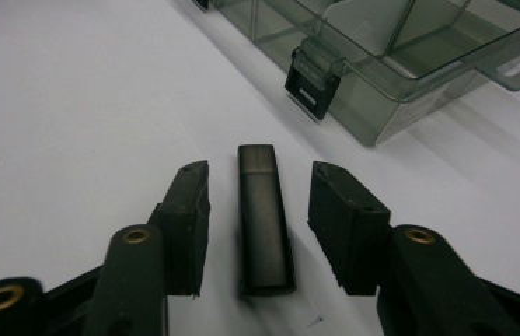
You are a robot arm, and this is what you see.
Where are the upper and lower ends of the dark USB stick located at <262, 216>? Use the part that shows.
<254, 143> and <270, 295>
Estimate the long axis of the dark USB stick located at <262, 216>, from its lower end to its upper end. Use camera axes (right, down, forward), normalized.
[-0.09, -0.81, 0.58]
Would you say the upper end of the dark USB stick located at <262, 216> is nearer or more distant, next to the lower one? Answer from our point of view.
more distant
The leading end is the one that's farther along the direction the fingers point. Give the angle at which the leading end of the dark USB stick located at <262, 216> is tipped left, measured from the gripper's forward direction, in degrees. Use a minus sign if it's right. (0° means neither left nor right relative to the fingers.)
3
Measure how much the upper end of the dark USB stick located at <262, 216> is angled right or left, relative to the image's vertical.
left by 6 deg
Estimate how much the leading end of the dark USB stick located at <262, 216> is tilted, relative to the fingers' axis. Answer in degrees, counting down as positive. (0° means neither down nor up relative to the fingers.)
-36
